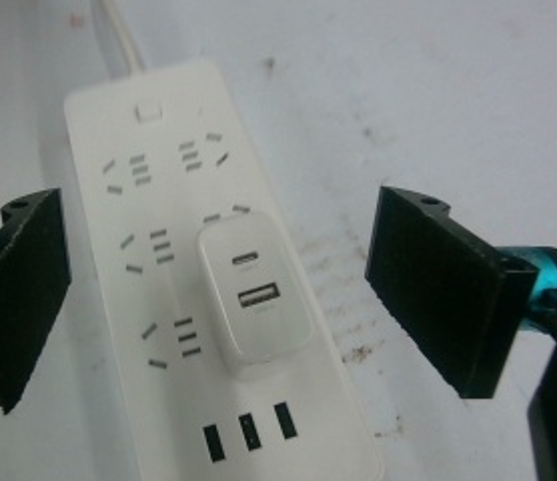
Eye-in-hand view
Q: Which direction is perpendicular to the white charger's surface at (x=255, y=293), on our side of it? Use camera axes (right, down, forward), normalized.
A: (0.13, -0.39, -0.91)
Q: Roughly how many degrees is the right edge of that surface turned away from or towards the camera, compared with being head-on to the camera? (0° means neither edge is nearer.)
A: away from the camera by 5 degrees
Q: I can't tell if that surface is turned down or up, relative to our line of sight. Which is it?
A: up
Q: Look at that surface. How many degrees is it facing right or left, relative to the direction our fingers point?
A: left by 6 degrees
